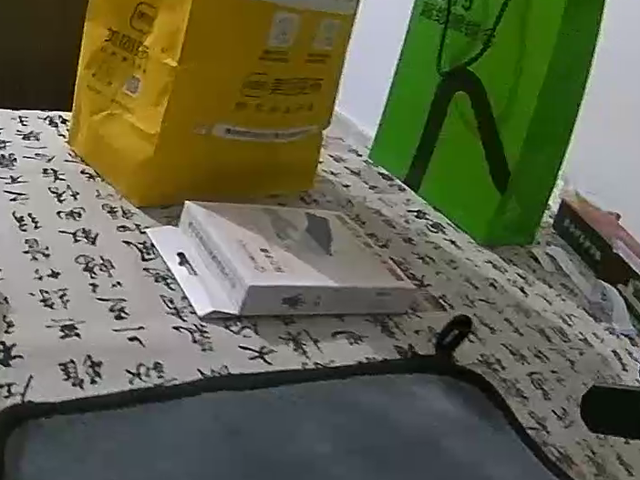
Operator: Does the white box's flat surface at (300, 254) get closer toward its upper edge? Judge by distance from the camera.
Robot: Nope
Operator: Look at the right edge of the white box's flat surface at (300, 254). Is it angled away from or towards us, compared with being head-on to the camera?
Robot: Away
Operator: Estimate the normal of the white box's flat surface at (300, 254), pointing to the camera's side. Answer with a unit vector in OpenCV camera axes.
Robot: [0.33, -0.85, -0.41]
